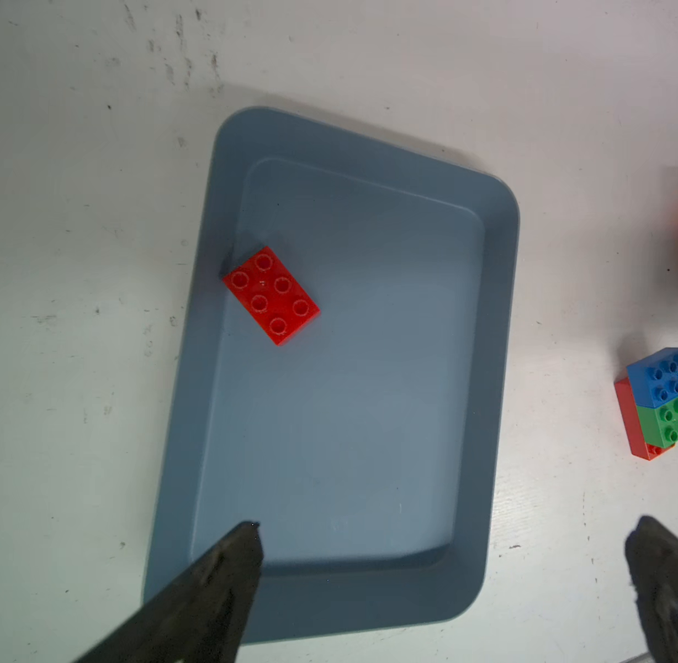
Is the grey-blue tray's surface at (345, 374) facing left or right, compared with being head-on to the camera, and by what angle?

4° right

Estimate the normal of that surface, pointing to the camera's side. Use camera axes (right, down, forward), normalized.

[0.04, -0.03, -1.00]

